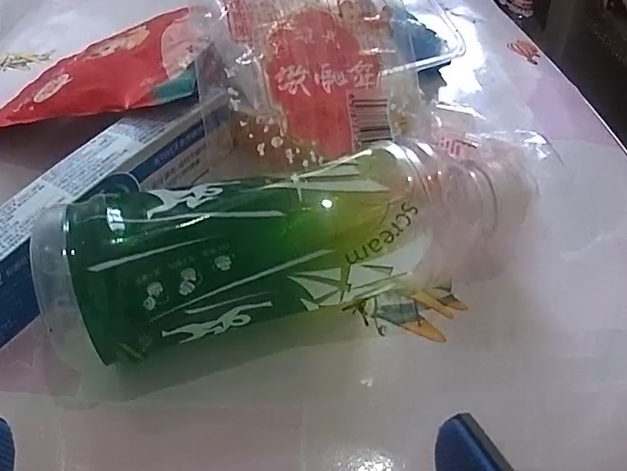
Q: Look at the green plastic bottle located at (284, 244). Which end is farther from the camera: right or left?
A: right
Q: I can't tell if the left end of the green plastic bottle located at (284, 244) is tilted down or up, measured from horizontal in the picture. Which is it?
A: down
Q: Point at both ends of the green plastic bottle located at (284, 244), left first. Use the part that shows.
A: (38, 301) and (528, 190)
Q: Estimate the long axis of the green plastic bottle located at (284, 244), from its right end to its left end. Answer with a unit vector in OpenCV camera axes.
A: x=-0.93, y=0.21, z=-0.32
